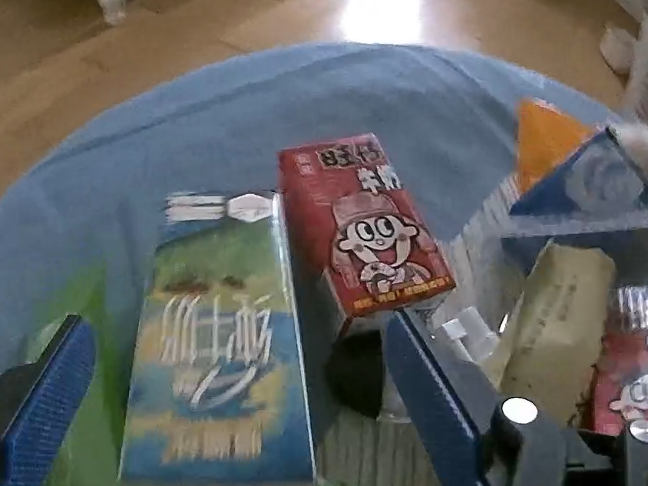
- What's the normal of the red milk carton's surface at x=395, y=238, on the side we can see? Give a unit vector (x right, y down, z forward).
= x=0.12, y=-0.53, z=-0.84
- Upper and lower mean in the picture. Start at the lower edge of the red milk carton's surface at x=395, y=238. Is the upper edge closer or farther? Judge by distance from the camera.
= farther
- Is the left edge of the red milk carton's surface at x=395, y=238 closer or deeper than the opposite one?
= closer
